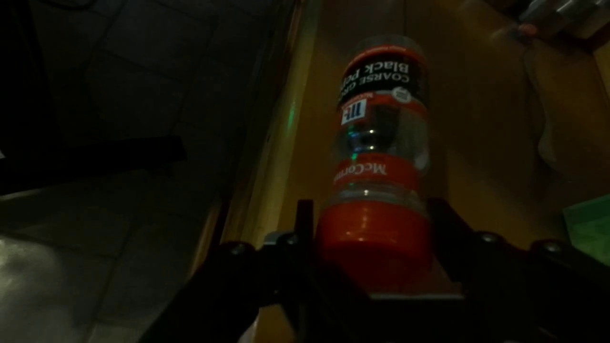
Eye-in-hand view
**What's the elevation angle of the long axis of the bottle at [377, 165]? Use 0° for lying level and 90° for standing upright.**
2°

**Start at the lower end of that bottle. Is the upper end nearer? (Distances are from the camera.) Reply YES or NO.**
NO

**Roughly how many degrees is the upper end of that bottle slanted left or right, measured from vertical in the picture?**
Right by 4°

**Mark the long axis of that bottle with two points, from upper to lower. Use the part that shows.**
[386, 35] and [370, 291]

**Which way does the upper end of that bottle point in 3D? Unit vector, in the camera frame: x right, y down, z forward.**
x=0.16, y=-0.83, z=0.53

